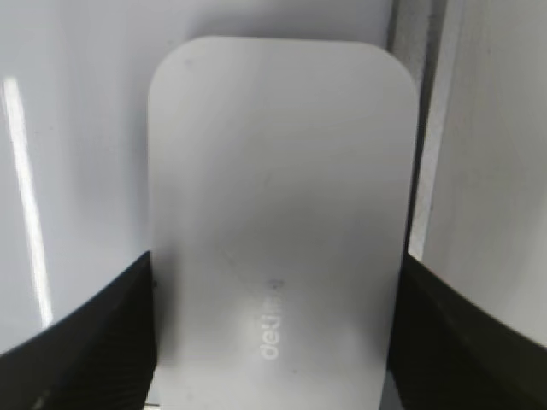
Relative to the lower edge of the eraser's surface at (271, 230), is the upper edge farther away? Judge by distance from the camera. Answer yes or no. no
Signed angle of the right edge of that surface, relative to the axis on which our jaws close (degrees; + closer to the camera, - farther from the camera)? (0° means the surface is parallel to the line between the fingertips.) 2
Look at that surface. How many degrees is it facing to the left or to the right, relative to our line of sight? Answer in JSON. {"direction": "left", "degrees": 1}
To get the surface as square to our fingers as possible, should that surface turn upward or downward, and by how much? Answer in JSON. {"turn": "down", "degrees": 11}
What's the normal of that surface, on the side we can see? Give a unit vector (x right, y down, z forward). [-0.01, 0.26, -0.96]
